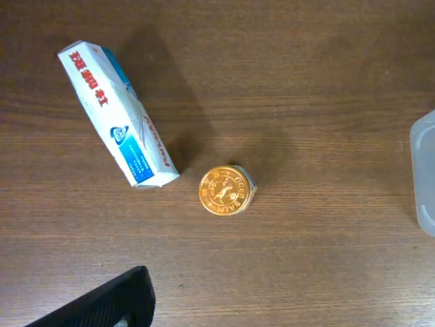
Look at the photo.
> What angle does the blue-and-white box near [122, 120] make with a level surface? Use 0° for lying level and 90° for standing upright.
1°.
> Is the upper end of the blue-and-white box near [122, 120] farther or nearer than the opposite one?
Farther.
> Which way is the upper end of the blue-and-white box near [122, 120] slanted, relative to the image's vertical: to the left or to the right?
Left.
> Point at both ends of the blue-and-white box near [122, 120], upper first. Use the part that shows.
[79, 41] and [158, 187]
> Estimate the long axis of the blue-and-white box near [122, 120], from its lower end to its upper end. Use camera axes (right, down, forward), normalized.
x=-0.46, y=-0.87, z=0.16
